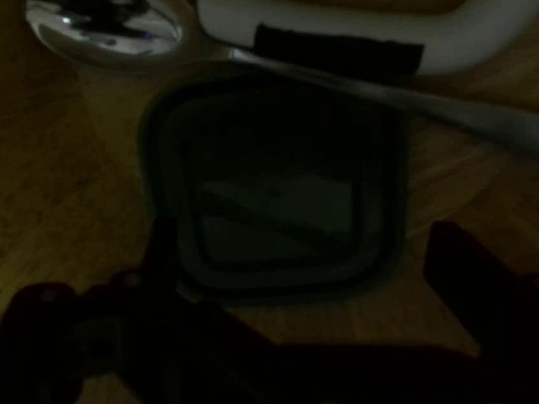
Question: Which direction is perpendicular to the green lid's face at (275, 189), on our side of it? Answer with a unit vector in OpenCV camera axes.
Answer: [-0.04, 0.38, -0.92]

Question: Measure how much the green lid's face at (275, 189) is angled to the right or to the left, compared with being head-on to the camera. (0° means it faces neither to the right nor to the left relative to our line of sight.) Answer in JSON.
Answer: {"direction": "left", "degrees": 2}

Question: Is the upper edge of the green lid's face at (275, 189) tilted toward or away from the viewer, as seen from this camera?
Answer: Toward

